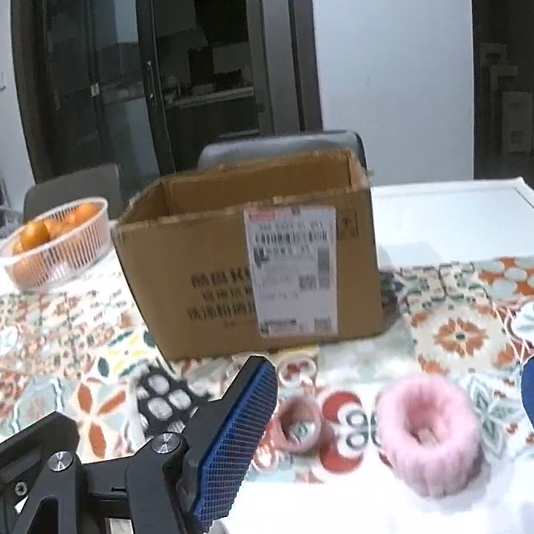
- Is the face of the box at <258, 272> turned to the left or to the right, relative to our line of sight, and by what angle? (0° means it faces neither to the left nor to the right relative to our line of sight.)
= 7 degrees to the left
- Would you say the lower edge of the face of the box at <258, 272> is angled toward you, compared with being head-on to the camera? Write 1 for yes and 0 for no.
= 0
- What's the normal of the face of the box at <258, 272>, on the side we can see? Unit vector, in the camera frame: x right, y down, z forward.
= [-0.08, 0.50, -0.86]
